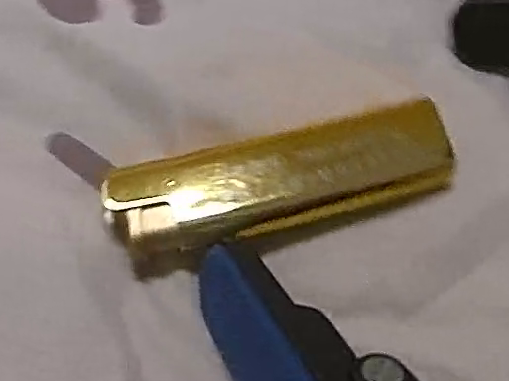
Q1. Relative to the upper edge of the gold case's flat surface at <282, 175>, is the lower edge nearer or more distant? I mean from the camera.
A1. nearer

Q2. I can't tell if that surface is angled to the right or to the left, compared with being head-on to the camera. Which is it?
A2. right

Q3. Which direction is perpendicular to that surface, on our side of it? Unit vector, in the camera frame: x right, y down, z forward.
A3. [0.14, -0.36, -0.92]

